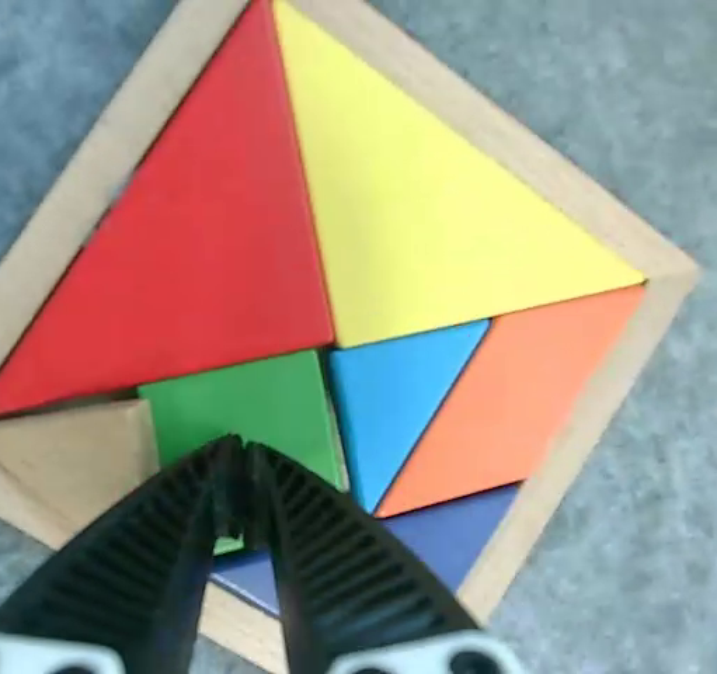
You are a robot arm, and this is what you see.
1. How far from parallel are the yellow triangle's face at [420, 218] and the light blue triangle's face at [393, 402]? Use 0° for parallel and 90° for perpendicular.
3 degrees
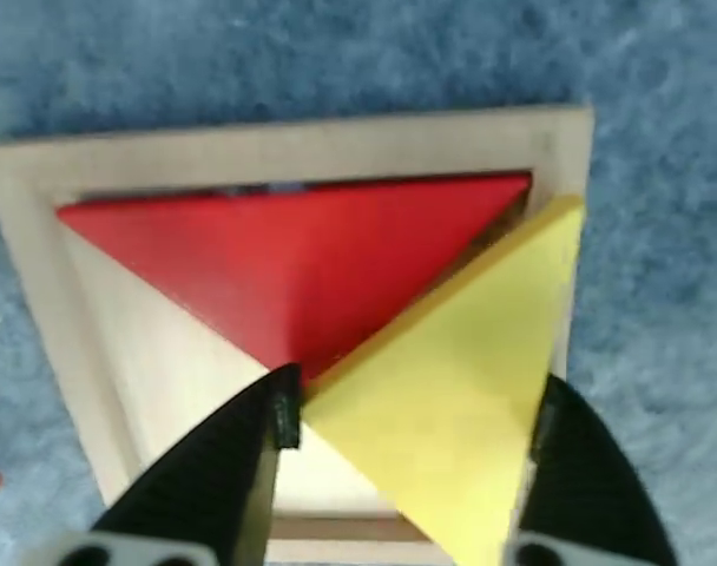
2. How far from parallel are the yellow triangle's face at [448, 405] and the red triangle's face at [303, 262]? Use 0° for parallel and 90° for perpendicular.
5 degrees
